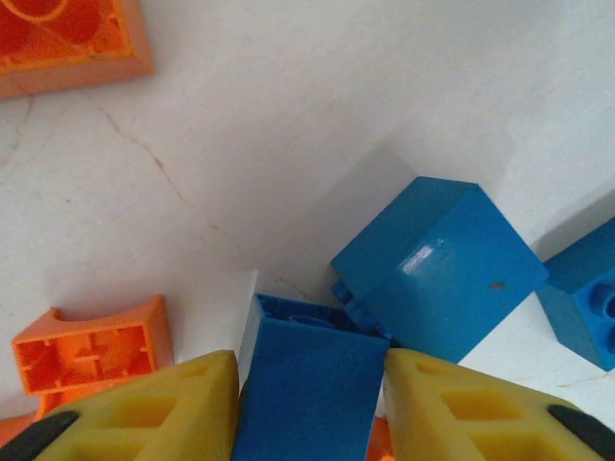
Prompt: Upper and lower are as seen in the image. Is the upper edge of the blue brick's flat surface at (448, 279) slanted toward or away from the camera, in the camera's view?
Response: Toward.

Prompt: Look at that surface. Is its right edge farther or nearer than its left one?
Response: Farther.

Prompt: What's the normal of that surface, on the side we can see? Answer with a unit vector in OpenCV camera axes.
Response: x=0.12, y=0.19, z=-0.97

